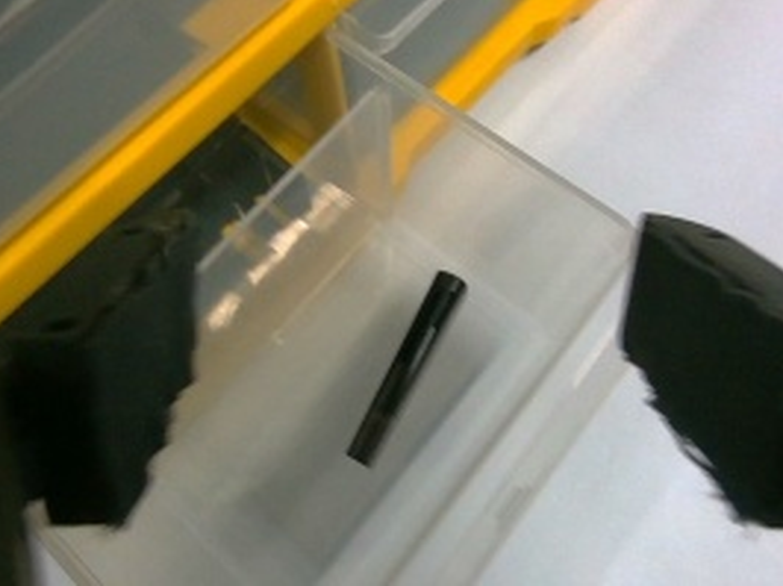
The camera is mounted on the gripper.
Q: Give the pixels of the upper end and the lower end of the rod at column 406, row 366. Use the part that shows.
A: column 454, row 275 and column 356, row 460
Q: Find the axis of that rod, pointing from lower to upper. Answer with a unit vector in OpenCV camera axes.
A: [0.47, -0.87, 0.13]
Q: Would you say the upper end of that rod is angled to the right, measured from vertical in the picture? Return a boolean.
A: True
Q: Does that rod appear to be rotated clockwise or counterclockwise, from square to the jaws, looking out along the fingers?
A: CW
